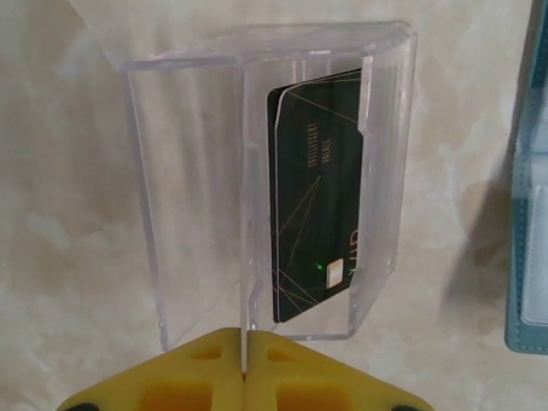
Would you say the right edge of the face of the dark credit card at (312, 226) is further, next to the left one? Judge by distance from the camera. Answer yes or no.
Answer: yes
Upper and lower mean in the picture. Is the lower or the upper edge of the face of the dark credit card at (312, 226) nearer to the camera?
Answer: upper
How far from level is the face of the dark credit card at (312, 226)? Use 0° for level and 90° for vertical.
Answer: 42 deg
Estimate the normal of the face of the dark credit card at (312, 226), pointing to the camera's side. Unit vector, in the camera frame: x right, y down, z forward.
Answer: x=0.56, y=0.39, z=-0.73
